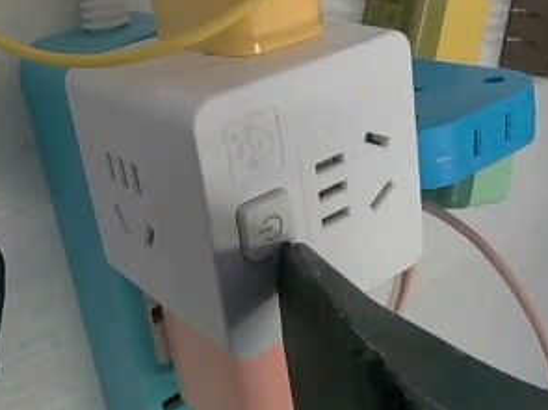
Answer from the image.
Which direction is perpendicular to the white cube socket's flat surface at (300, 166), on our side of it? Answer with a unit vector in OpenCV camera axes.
[0.63, 0.29, -0.72]

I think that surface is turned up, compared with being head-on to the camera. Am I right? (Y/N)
N

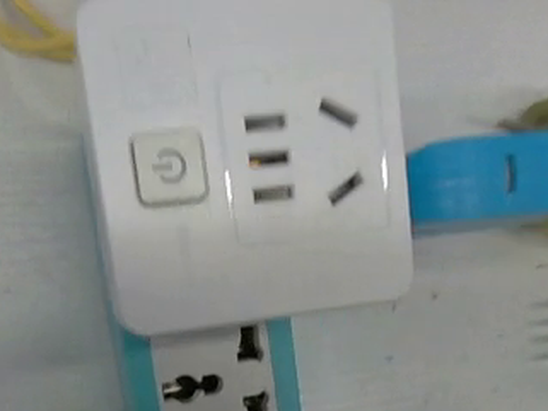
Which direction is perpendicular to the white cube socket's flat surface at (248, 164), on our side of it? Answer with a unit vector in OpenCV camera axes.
[0.27, -0.13, -0.95]

